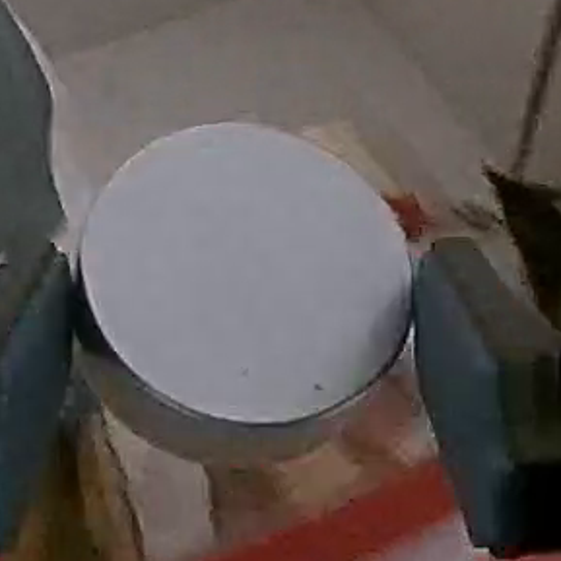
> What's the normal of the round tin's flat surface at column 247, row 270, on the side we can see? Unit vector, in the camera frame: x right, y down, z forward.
[0.09, -0.47, -0.88]
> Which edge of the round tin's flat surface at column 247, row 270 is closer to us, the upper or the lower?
Lower
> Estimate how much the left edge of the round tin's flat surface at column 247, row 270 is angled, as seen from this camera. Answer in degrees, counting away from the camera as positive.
-4
